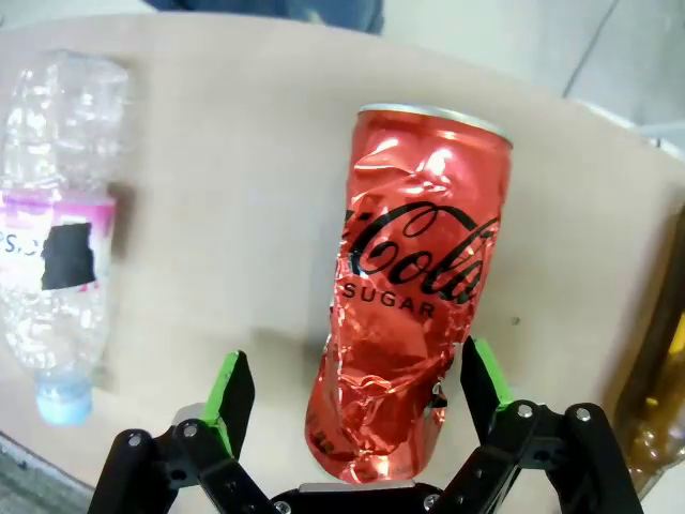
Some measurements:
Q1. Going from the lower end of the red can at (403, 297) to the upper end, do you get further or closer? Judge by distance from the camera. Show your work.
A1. Ends: upper (433, 107); lower (363, 485)
Axis, lower to upper (right, down, forward): x=0.13, y=-0.97, z=-0.21
Result: Closer.

